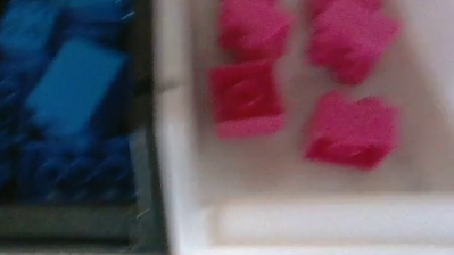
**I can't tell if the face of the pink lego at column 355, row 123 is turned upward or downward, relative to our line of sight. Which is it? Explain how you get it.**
Normal (right, down, forward): x=-0.01, y=-0.39, z=-0.92
Result: Upward.

